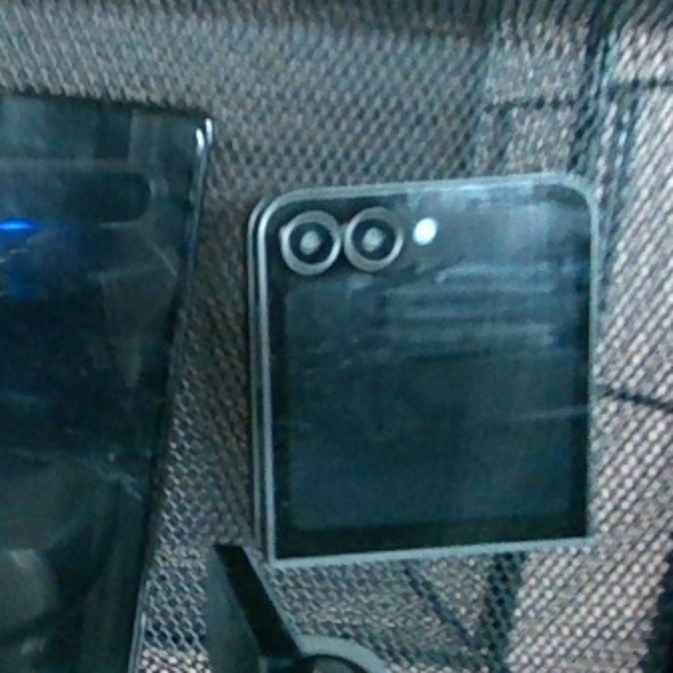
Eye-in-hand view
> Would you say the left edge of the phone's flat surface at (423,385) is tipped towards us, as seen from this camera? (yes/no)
Yes
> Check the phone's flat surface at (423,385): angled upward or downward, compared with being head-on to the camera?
Downward
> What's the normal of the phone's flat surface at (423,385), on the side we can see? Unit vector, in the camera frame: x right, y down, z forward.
(0.35, 0.18, -0.92)
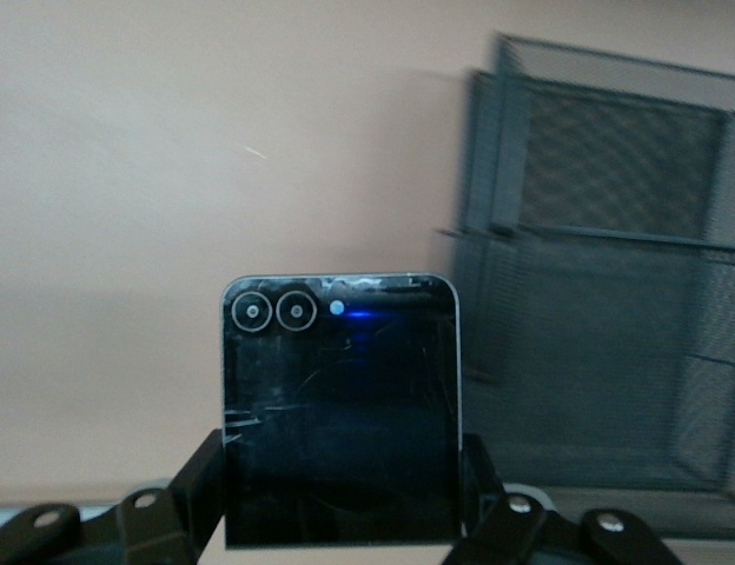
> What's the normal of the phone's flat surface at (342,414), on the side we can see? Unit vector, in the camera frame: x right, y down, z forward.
(0.00, -0.02, -1.00)
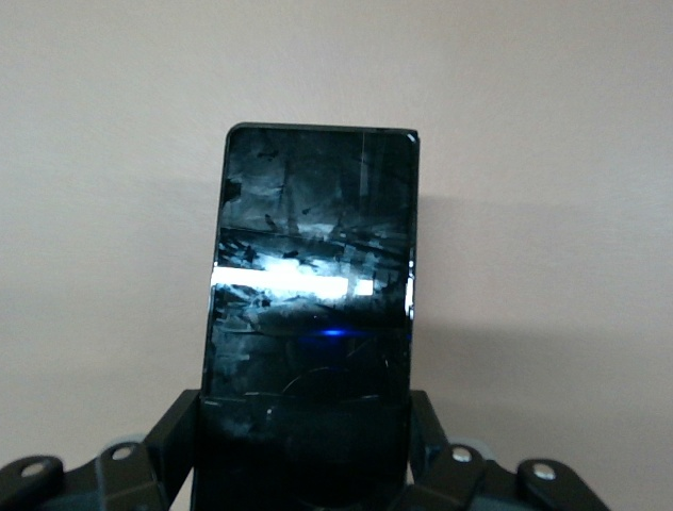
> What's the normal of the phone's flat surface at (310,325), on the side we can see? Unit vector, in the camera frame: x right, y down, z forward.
(-0.04, -0.11, -0.99)
